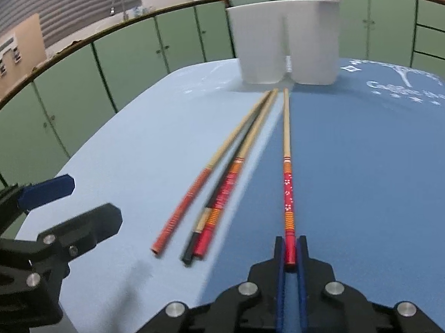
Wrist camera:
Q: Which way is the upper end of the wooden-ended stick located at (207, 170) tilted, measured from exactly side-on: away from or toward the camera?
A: away
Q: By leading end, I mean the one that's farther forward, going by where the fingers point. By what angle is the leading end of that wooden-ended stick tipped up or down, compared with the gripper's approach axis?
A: 32 deg up
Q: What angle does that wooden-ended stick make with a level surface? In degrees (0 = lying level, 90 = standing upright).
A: 0 deg
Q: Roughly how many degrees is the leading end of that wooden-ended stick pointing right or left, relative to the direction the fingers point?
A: 17 deg right
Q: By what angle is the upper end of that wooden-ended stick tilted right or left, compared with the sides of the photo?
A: 35 deg right
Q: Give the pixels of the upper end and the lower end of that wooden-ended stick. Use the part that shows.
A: (269, 91) and (154, 254)
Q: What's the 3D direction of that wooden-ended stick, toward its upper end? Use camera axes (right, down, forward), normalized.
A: [0.44, -0.65, 0.62]
